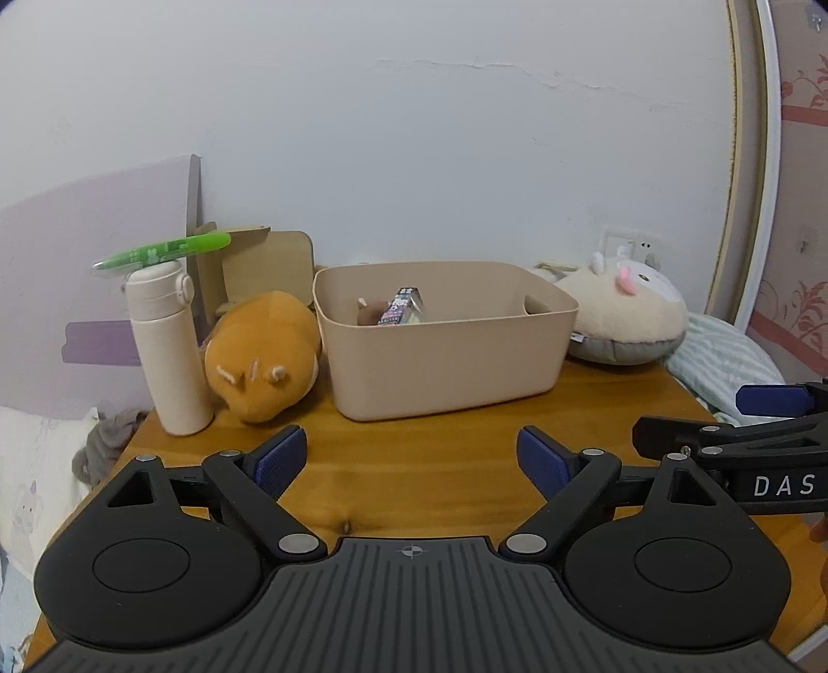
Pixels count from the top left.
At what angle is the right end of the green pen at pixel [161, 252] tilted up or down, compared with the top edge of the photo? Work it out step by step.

Ends: right [231, 238]; left [93, 269]
Result: Up by 13°.

